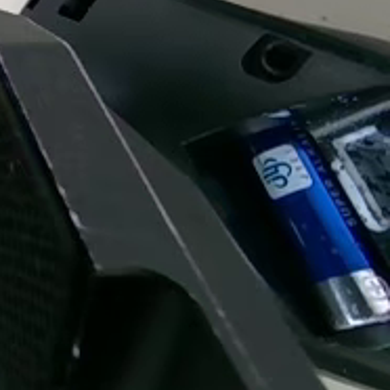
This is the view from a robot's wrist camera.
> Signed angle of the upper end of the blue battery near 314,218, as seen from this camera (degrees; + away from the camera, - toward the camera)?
6
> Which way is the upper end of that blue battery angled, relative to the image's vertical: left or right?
left
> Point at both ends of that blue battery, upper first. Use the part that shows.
270,119 and 365,328
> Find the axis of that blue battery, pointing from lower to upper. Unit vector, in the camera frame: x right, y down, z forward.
[-0.28, -0.95, 0.15]
